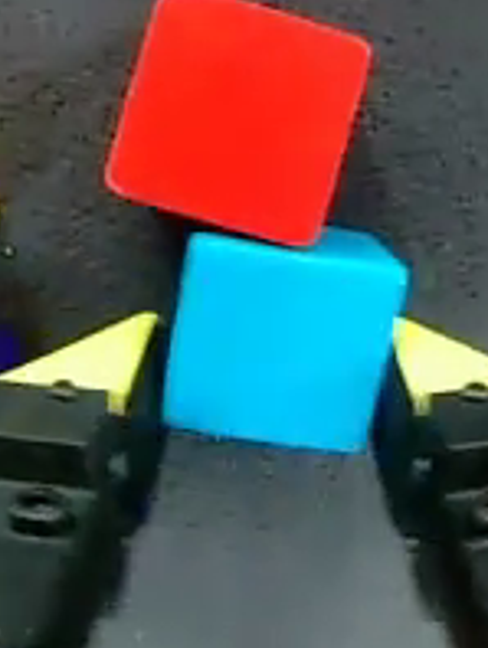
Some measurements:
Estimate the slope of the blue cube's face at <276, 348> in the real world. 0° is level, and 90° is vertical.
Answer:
3 degrees
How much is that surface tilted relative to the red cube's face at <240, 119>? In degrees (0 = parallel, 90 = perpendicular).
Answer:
3 degrees
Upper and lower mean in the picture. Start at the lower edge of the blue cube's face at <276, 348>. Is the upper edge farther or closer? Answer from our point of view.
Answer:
closer
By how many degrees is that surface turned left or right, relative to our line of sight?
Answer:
2 degrees right
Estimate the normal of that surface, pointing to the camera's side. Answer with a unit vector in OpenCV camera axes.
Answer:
(-0.01, 0.33, -0.94)
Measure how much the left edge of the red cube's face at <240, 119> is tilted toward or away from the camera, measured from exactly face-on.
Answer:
1 degree toward
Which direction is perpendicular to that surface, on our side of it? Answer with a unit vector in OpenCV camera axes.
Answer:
(0.02, 0.29, -0.96)
